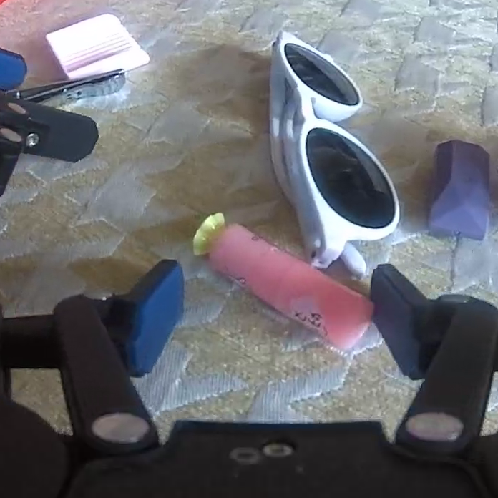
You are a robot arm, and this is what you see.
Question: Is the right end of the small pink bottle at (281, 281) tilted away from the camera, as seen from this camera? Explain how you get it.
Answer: Ends: right (364, 332); left (200, 228)
Axis, left to right (right, down, forward): x=0.77, y=0.50, z=-0.40
Result: no

